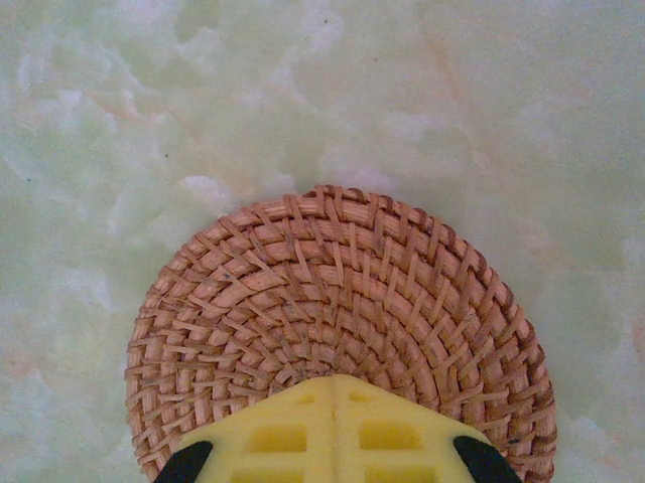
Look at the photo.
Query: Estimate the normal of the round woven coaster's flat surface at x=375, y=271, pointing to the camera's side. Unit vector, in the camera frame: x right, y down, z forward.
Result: x=-0.19, y=0.08, z=-0.98
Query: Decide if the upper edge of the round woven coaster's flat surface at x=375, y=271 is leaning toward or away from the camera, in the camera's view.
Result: toward
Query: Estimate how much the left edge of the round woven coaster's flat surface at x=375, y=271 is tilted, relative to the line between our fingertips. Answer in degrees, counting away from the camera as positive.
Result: 10
